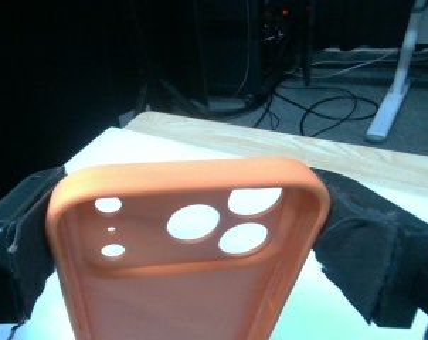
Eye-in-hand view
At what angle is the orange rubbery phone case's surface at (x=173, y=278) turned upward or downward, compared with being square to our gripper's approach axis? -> 10 degrees downward.
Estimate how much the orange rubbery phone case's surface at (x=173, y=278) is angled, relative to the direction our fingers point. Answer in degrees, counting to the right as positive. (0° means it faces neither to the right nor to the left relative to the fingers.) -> 4
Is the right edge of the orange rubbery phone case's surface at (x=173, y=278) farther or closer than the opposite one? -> Farther.
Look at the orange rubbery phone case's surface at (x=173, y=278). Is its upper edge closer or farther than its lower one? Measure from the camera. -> Closer.
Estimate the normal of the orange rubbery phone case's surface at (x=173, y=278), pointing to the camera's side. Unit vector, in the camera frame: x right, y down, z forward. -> x=0.24, y=0.47, z=-0.85
